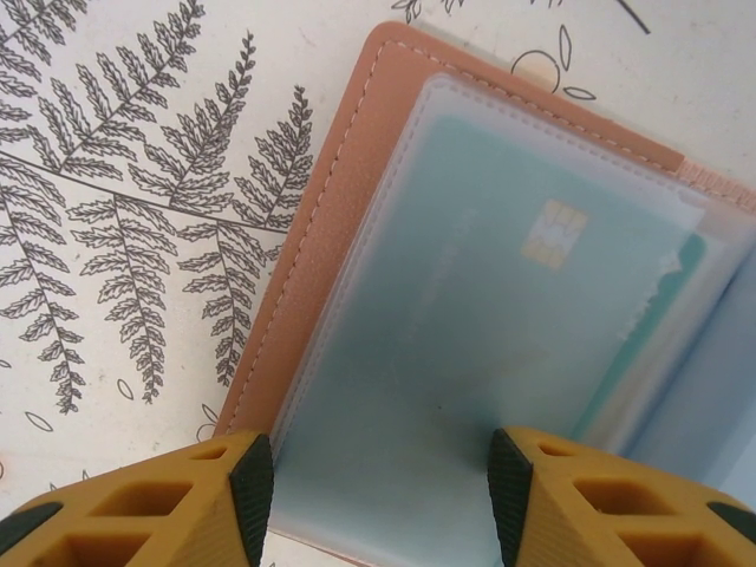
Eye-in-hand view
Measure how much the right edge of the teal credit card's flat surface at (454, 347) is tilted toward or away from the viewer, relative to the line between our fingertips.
3° toward.
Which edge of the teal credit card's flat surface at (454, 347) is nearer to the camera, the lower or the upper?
Upper.
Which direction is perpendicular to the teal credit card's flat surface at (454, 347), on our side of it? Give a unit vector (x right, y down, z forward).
(-0.06, 0.21, -0.97)
